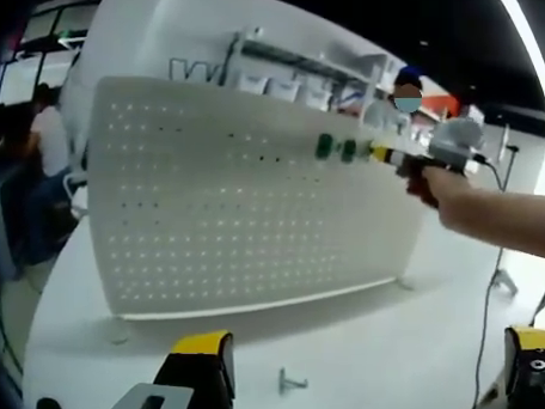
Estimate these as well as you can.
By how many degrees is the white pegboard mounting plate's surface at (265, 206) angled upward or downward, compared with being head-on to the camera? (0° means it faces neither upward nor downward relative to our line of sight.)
Down by 21°.
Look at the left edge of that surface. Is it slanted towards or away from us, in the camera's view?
Towards.
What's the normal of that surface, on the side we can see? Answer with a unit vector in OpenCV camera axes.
(0.33, 0.34, -0.88)
